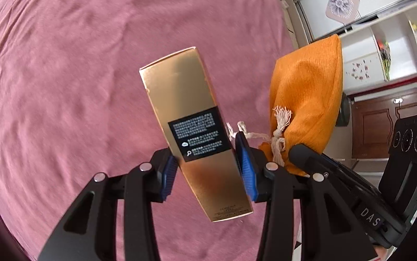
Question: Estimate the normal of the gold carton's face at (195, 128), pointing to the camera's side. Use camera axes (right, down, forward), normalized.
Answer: [0.03, 0.33, -0.94]

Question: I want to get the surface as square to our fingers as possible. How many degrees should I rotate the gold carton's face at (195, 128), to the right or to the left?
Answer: turn it 1° left

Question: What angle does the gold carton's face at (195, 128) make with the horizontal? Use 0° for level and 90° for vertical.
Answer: 28°

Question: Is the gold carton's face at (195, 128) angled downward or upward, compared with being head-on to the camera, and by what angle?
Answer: 18° down

